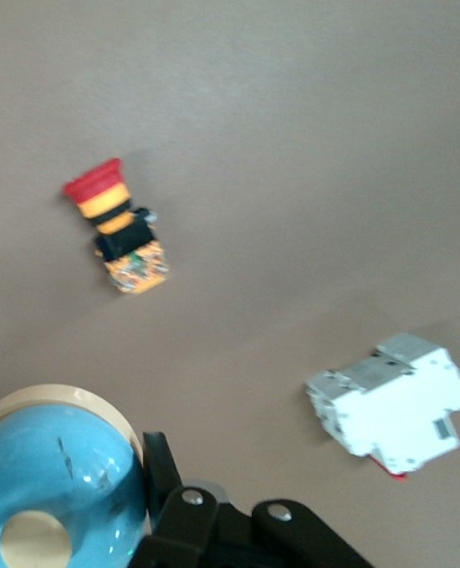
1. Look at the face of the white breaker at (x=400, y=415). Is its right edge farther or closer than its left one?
Farther
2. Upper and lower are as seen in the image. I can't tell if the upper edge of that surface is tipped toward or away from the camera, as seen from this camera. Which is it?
Toward
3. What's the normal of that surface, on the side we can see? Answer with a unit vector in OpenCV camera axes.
[0.32, 0.18, -0.93]
